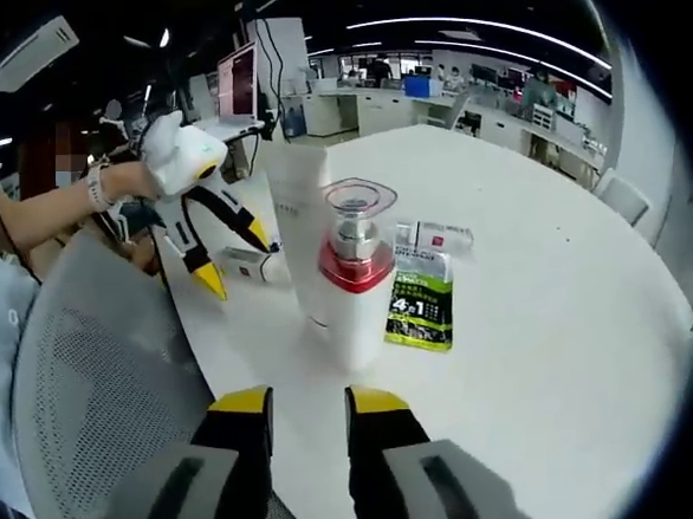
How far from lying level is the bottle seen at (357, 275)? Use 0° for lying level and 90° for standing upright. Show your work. Ends: upper (356, 178); lower (354, 372)
Axis, lower to upper (right, down, forward): x=-0.03, y=-0.82, z=-0.57
Up: x=-0.05, y=-0.74, z=-0.67
Result: 83 degrees
